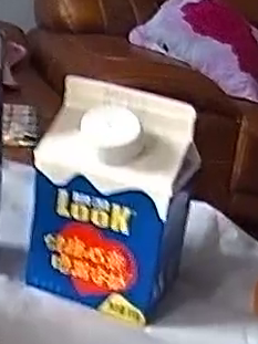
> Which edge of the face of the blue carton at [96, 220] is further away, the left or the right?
the left edge
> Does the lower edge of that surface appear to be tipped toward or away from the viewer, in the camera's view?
away from the viewer
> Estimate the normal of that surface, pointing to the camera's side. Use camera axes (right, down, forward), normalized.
x=-0.29, y=0.24, z=-0.93
